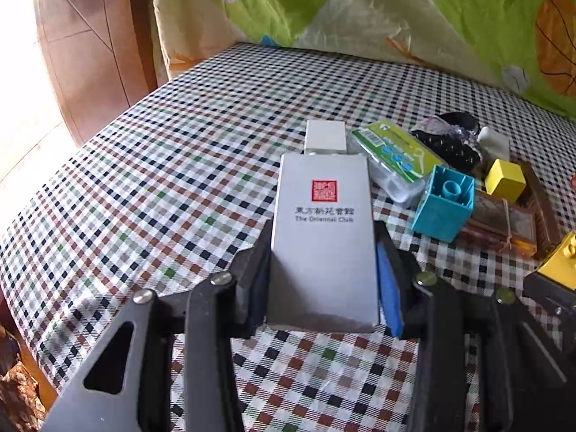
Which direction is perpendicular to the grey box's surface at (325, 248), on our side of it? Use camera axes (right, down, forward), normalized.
x=-0.08, y=-0.42, z=-0.91

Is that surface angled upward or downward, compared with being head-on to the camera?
up

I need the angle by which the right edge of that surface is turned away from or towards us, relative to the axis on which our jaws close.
1° away

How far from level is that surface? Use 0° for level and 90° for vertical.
12°

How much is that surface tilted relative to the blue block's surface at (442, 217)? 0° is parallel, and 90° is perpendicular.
79°

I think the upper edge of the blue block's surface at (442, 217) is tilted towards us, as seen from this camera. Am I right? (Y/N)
Y

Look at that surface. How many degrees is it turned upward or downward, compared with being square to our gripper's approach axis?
25° down

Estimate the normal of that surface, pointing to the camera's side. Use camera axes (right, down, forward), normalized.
x=-0.51, y=0.70, z=-0.49

